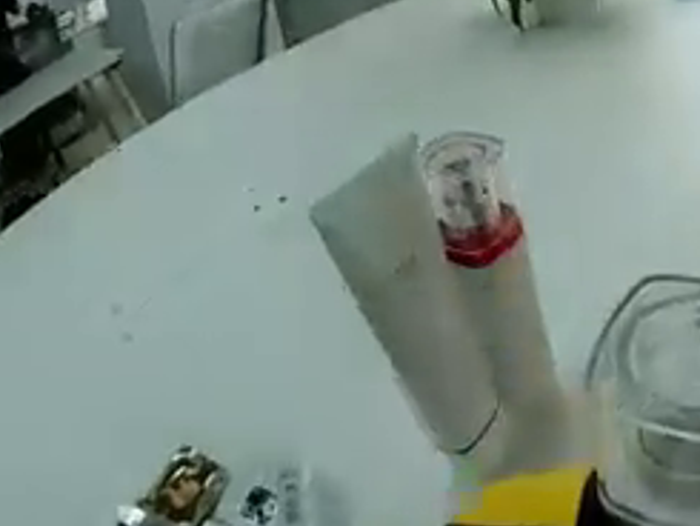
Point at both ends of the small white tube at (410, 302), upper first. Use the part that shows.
(352, 154) and (480, 444)
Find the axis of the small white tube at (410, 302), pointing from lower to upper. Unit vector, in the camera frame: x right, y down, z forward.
(-0.37, -0.79, -0.49)
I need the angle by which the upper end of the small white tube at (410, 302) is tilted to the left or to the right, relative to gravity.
To the left by 2 deg
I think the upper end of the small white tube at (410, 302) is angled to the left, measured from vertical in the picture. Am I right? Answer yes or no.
Yes
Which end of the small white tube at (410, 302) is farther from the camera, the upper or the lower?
The lower end
